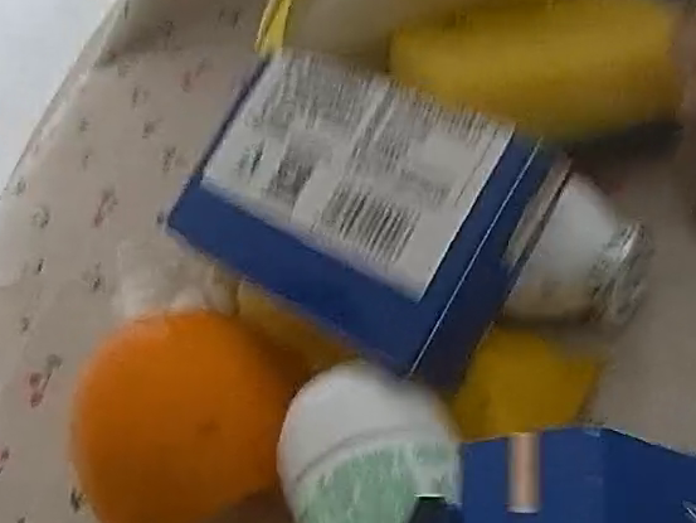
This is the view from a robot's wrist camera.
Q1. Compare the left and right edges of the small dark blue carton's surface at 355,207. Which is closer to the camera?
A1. right

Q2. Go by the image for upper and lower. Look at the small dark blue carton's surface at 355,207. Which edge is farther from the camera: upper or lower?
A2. upper

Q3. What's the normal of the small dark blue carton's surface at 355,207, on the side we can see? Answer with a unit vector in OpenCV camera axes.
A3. [-0.51, -0.34, -0.79]

